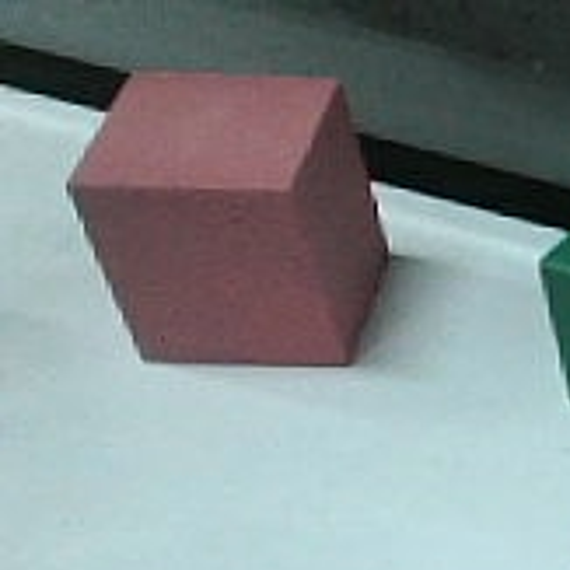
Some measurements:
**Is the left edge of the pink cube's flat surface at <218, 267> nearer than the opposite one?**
no

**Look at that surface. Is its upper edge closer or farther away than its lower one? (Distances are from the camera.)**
closer

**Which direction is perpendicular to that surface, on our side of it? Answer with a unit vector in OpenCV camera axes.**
(-0.25, 0.59, -0.77)

